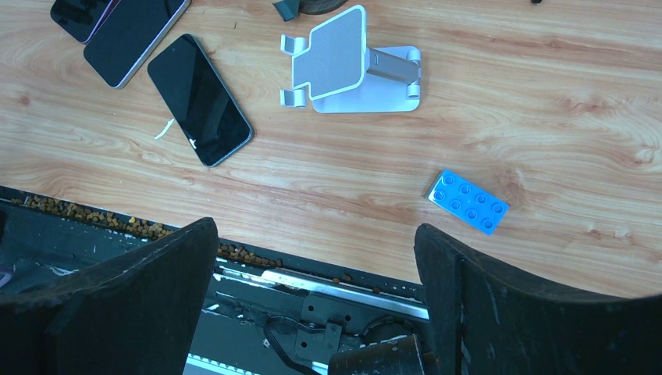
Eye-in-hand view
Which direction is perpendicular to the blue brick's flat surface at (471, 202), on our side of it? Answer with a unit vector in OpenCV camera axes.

[-0.18, 0.03, -0.98]

